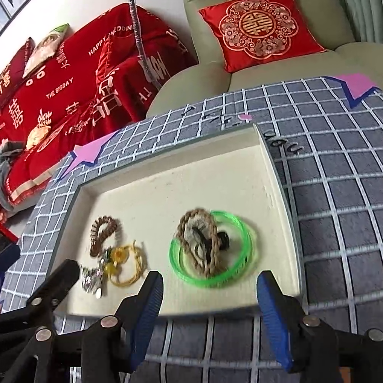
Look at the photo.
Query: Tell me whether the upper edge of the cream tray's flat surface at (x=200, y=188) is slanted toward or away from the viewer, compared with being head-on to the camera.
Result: away from the viewer
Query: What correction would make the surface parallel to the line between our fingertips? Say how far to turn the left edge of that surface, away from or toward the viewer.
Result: turn it toward the viewer by 19 degrees
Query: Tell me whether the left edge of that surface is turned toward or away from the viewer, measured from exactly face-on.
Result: away from the viewer
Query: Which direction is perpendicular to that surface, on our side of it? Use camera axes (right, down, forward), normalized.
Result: (-0.38, -0.64, -0.67)
